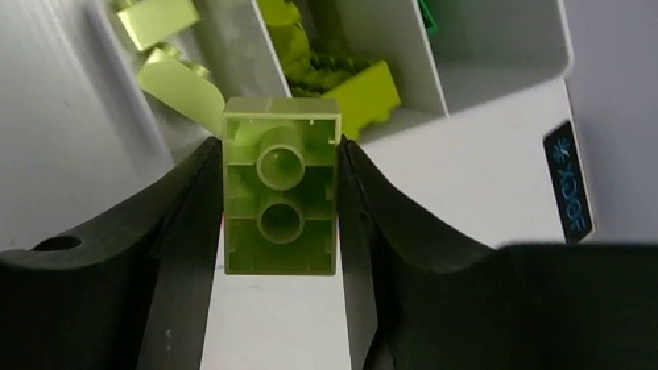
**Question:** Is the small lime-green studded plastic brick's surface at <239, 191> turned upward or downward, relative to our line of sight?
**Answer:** Down

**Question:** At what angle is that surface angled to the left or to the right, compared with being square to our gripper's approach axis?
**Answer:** Right by 5 deg

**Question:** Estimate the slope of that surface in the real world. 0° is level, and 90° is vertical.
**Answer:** 23 deg

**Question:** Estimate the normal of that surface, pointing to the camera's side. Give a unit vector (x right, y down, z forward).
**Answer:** [0.11, 0.35, -0.93]

